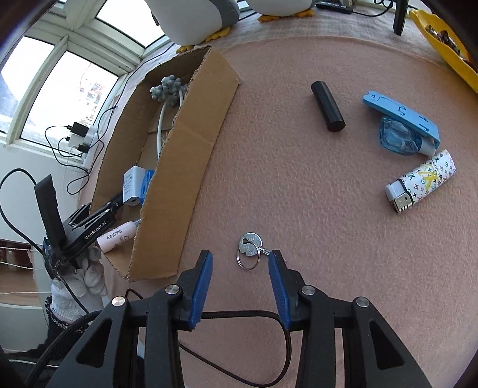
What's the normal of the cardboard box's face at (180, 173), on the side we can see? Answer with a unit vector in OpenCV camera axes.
(0.86, 0.24, -0.46)
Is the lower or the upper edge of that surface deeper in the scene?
the lower edge
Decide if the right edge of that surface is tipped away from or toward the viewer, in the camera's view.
away from the viewer
